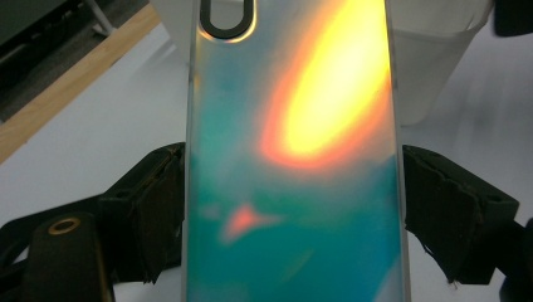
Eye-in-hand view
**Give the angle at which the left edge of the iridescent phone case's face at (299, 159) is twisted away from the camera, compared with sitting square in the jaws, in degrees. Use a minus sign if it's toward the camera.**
-1

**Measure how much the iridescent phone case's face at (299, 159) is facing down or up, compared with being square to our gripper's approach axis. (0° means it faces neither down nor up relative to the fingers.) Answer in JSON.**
{"direction": "up", "degrees": 26}

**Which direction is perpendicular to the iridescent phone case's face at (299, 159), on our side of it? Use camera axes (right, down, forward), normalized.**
x=0.02, y=-0.15, z=-0.99

